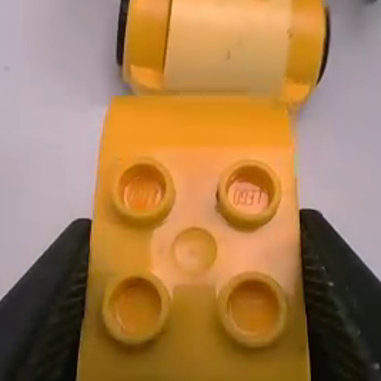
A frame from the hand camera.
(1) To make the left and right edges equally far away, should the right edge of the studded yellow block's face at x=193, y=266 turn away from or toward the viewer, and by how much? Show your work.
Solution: Normal (right, down, forward): [0.00, -0.23, -0.97]
Result: Turn it toward the viewer by 1°
